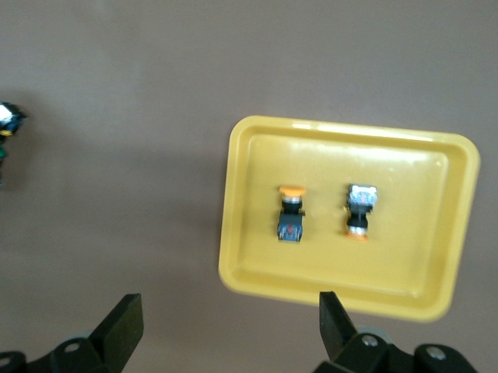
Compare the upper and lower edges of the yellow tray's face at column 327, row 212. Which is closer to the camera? upper
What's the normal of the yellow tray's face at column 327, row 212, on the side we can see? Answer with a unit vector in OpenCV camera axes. x=-0.15, y=0.12, z=-0.98
